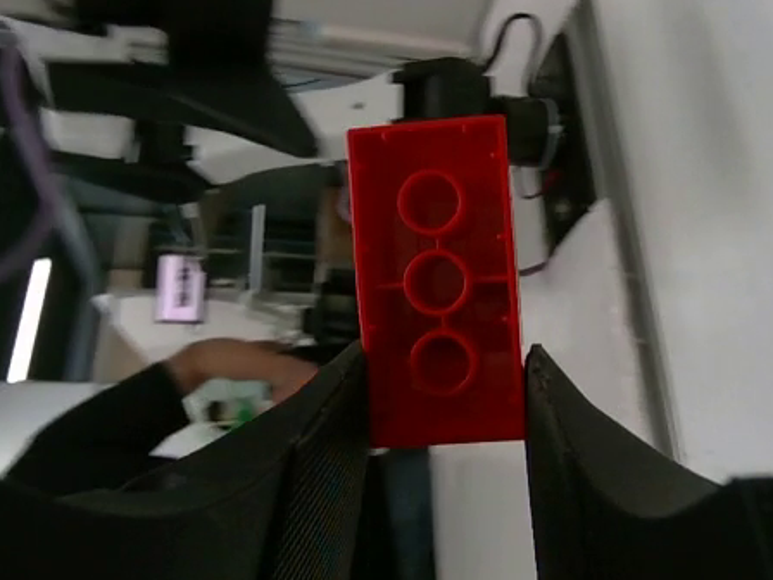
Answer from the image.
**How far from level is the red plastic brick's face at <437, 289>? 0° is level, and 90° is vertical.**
66°.

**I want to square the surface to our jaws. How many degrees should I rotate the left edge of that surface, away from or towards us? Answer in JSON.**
{"turn": "towards", "degrees": 7}

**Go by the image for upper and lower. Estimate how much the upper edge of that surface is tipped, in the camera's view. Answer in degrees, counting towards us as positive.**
2

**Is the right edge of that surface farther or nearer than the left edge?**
Nearer.

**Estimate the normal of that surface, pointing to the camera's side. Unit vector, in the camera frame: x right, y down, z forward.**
[-0.26, 0.03, -0.97]

